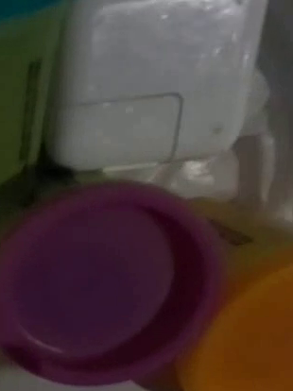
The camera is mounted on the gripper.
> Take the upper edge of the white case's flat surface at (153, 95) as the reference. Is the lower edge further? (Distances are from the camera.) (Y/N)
Y
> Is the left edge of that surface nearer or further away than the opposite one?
Nearer
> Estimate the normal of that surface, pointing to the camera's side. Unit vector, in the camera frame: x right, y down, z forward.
x=0.41, y=0.32, z=-0.86
